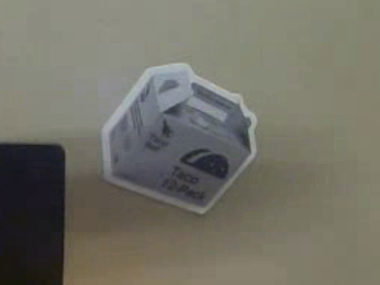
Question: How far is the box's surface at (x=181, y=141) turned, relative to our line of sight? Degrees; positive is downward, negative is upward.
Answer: 6

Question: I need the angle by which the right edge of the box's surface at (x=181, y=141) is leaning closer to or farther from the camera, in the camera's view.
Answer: 13° farther.

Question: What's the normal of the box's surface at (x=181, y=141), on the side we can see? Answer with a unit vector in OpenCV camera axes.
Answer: x=0.25, y=0.11, z=-0.96

